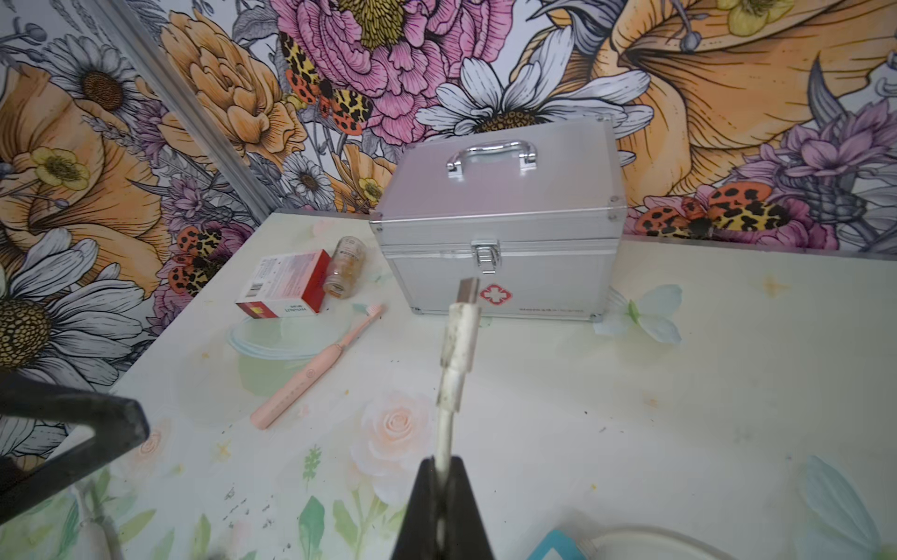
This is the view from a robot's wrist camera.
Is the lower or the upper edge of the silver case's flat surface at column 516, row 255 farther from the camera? Lower
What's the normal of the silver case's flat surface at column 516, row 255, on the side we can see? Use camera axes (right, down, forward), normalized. x=-0.20, y=0.76, z=-0.62
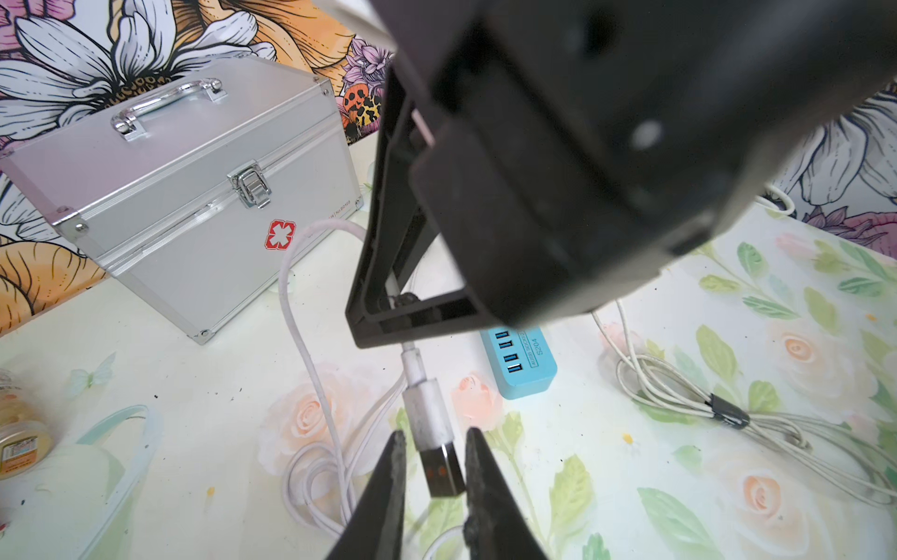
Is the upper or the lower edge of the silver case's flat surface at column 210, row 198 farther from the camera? Lower
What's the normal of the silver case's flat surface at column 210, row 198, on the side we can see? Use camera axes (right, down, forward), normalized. x=0.83, y=0.43, z=-0.36
